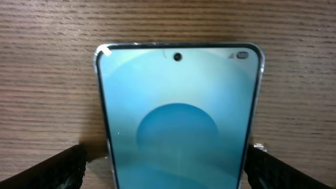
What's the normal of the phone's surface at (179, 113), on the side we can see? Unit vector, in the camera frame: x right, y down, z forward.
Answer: (-0.02, 0.35, -0.94)
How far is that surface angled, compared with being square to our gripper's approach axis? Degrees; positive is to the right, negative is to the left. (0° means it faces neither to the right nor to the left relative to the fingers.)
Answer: -1
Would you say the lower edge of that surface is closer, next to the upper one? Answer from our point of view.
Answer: No.
